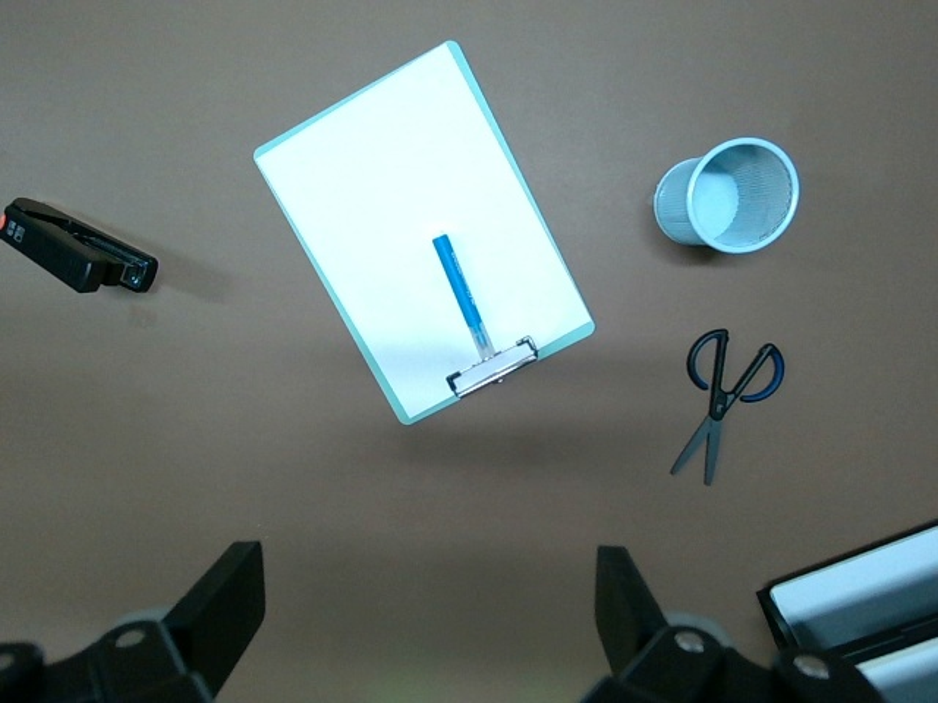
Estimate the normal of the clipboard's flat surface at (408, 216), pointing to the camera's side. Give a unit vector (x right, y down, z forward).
x=-0.03, y=0.17, z=-0.99

